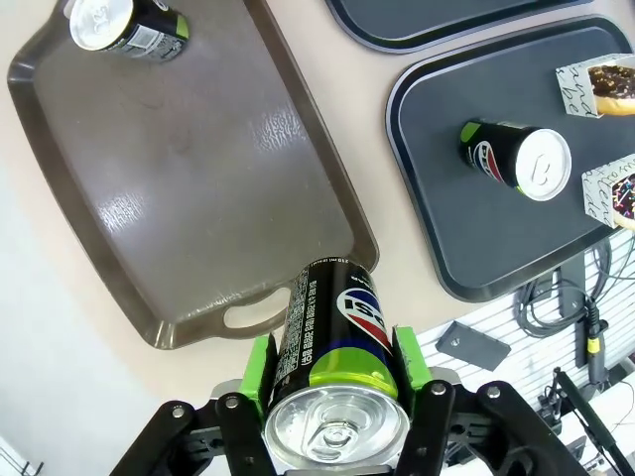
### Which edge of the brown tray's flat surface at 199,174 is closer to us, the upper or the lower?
upper

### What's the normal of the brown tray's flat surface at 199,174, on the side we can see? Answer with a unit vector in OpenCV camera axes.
(0.01, 0.37, -0.93)

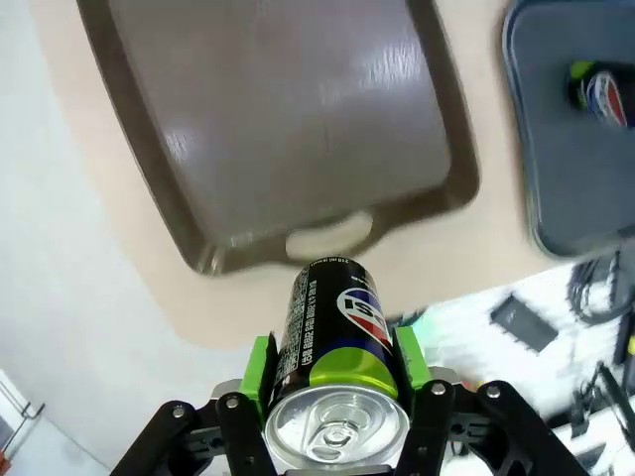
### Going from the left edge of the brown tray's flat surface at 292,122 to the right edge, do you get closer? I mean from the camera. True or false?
true

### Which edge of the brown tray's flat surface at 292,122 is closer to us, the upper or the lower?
upper

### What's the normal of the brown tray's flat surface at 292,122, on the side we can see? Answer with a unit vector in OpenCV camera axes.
(-0.10, 0.45, -0.89)

